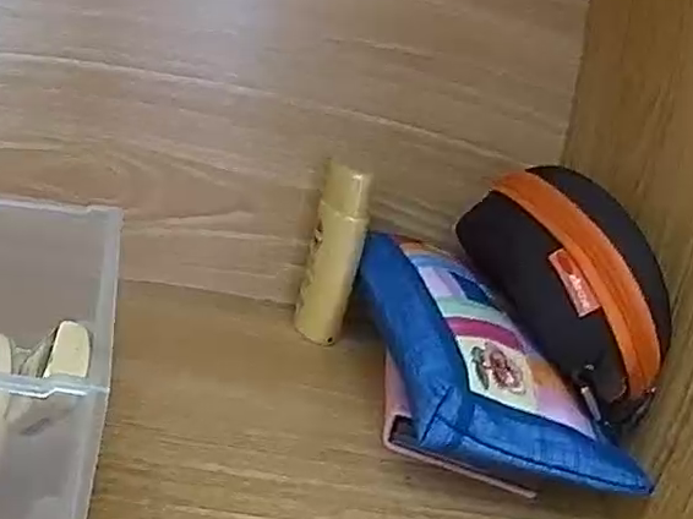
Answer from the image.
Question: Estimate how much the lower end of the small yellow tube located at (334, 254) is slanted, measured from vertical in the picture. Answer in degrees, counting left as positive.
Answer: 12

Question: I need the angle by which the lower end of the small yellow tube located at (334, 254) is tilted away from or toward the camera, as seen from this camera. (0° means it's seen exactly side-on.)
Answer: 16° away

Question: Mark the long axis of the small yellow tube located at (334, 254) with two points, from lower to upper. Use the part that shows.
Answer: (313, 343) and (351, 164)

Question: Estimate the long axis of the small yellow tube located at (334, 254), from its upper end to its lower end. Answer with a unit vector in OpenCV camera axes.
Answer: x=-0.23, y=0.93, z=0.28

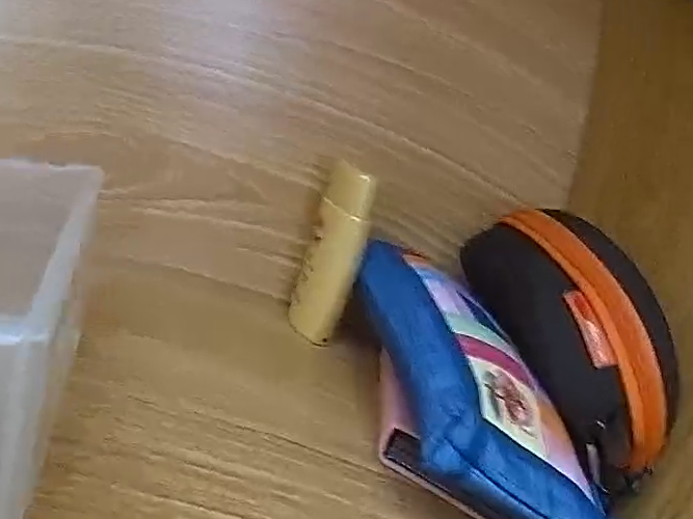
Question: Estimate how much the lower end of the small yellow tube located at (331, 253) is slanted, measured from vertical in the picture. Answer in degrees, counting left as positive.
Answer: 15

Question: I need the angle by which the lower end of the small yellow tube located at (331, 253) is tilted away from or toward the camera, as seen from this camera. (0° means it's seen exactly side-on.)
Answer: 14° away

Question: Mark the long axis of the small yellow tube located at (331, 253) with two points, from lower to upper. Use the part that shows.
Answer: (305, 342) and (353, 164)

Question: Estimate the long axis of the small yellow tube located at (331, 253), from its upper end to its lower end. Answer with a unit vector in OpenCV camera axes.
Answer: x=-0.33, y=0.91, z=0.24

